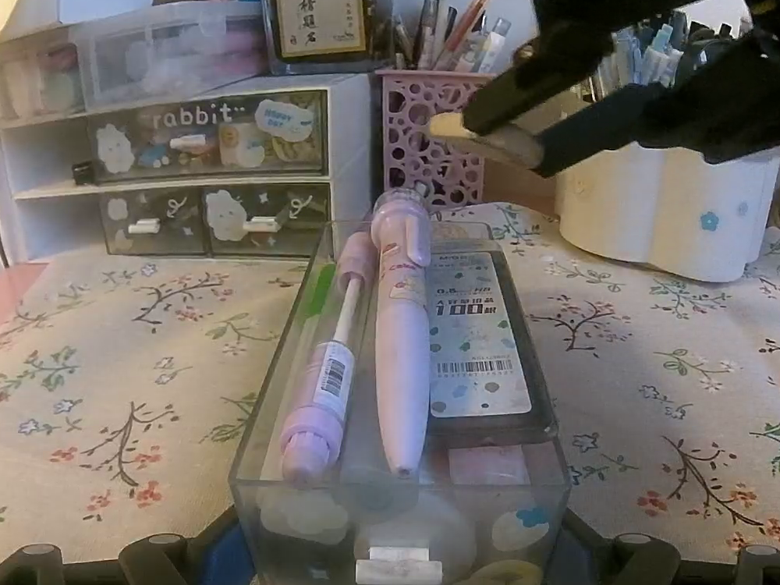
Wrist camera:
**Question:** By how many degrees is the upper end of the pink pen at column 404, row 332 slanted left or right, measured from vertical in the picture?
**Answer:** 0°.

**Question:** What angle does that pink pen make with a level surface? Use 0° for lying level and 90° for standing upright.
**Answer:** 10°.

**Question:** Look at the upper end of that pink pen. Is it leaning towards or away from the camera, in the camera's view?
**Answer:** Away.

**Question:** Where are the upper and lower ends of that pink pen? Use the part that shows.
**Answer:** column 405, row 187 and column 403, row 476

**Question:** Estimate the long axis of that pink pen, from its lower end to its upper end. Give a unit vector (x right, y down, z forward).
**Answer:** [0.02, -0.59, 0.80]

